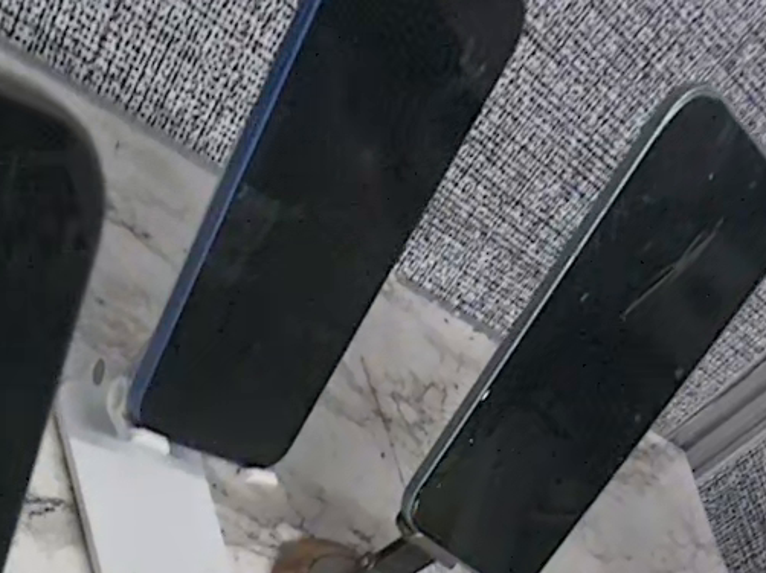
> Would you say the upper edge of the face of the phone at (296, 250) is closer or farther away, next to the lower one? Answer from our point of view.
closer
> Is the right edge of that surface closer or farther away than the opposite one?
farther away
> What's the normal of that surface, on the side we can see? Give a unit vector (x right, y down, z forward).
x=0.51, y=0.46, z=-0.73
